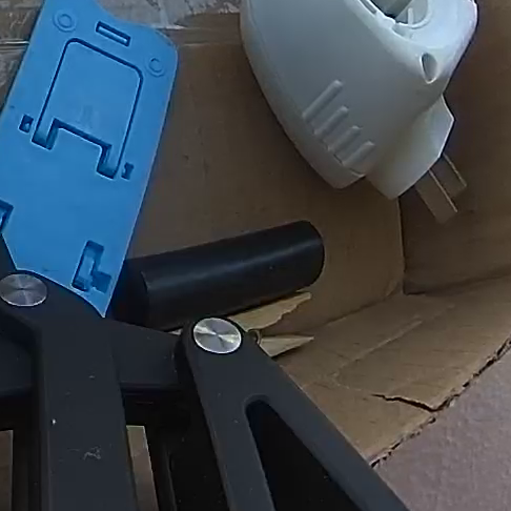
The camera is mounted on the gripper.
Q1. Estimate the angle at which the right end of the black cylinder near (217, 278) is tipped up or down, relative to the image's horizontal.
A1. 16° up.

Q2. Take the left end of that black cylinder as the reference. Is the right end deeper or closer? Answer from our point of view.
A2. Deeper.

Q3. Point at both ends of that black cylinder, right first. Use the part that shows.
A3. (323, 244) and (108, 305)

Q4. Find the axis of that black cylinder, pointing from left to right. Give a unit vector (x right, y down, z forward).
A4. [0.74, -0.17, 0.65]

